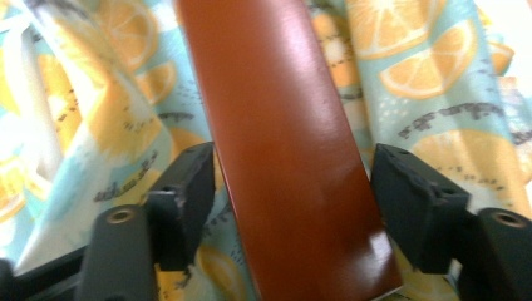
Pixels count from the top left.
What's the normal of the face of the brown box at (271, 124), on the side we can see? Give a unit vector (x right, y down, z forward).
x=0.08, y=-0.13, z=-0.99
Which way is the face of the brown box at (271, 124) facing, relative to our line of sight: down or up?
up
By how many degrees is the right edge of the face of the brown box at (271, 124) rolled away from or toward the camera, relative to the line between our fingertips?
away by 4 degrees
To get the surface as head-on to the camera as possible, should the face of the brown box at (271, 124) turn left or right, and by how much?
turn it left by 6 degrees
